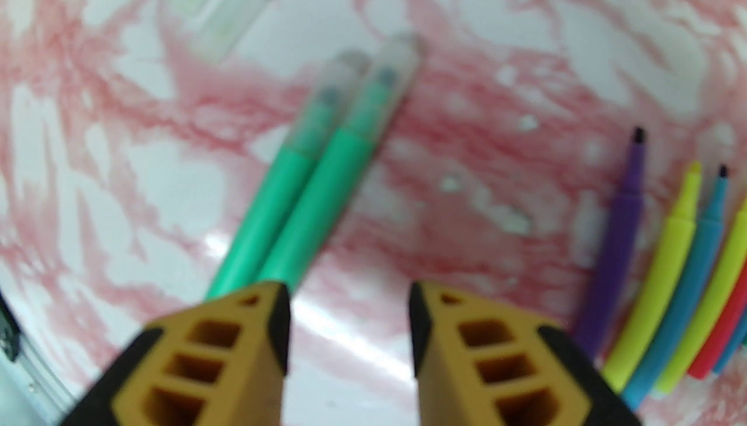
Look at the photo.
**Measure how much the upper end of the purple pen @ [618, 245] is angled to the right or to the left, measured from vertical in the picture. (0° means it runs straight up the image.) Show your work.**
Ends: upper [639, 127]; lower [578, 357]
Result: 15° to the right

